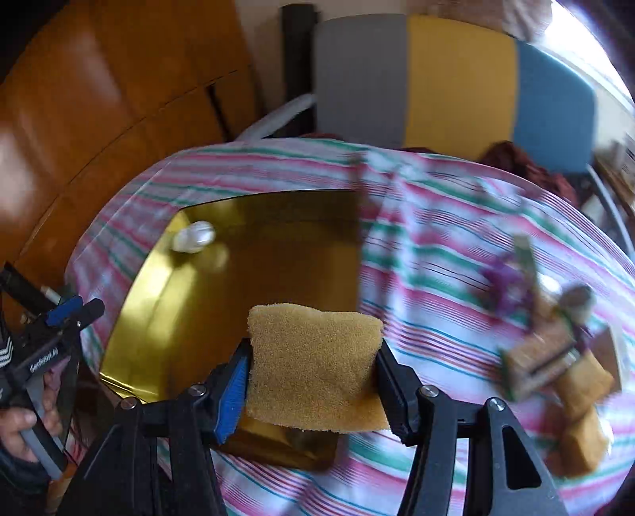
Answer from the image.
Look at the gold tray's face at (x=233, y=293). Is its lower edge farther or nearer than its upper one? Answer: nearer
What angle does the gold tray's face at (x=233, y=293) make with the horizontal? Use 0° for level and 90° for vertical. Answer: 1°
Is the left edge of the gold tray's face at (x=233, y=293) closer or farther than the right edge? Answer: farther
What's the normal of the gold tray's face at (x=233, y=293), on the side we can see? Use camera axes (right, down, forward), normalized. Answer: (-0.14, -0.60, -0.79)
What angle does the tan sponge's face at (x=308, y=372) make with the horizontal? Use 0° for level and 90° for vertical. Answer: 19°
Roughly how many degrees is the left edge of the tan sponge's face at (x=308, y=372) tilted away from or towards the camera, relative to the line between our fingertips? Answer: away by 2°
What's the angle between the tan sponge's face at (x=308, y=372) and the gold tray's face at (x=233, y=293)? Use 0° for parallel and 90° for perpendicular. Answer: 18°
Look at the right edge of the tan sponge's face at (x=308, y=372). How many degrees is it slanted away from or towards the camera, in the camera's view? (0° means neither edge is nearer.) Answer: towards by 2°
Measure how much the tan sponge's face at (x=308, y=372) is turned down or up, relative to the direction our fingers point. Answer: up by 31°
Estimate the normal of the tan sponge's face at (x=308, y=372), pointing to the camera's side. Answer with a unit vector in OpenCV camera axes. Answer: (-0.01, -0.36, -0.93)
